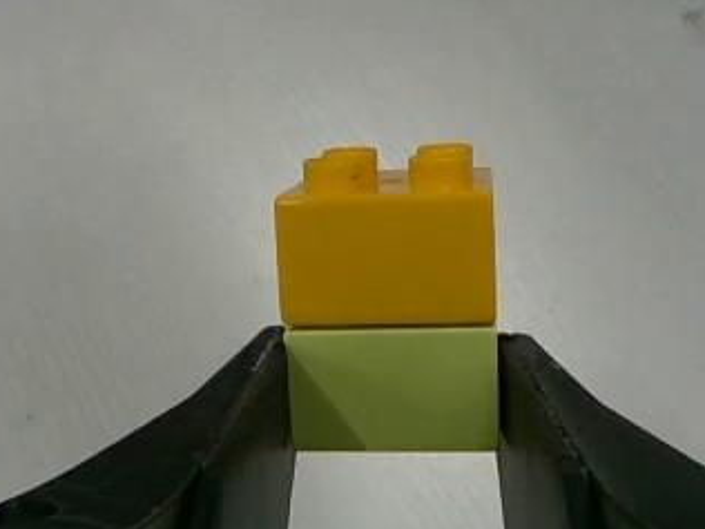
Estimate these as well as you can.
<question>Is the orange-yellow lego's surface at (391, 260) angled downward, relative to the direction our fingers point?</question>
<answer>no</answer>
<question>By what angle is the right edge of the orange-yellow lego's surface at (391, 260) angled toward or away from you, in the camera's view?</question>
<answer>5° toward me</answer>
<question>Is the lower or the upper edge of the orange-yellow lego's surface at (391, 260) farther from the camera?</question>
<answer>the lower edge</answer>
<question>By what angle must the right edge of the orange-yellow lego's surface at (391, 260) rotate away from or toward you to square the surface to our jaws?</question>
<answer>turn it 4° away from me</answer>
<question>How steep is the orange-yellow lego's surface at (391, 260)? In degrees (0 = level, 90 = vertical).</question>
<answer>39°</answer>
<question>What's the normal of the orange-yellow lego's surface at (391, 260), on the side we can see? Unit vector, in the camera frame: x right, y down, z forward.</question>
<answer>[-0.14, 0.20, -0.97]</answer>
